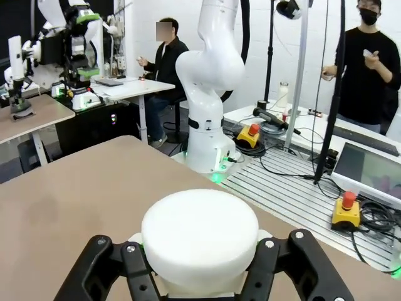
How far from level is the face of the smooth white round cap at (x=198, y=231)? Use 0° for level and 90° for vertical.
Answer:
5 degrees
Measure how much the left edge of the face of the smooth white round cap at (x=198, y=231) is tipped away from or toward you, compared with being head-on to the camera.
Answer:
away by 6 degrees
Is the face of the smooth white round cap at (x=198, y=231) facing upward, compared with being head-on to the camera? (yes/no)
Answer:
yes
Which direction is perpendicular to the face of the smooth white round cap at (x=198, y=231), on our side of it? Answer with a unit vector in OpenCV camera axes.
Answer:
x=-0.07, y=-0.89, z=-0.44
